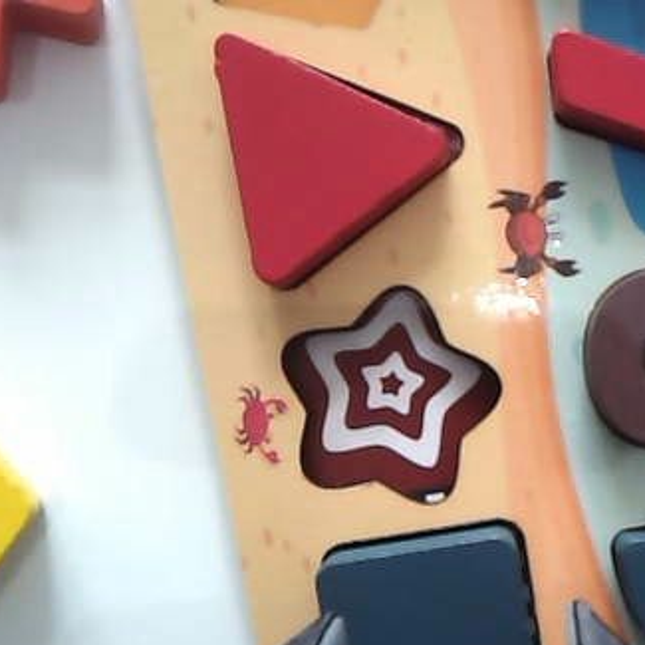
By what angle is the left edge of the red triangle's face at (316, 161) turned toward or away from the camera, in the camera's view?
away from the camera by 12°
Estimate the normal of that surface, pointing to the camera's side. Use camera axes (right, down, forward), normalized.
(-0.21, -0.03, -0.98)
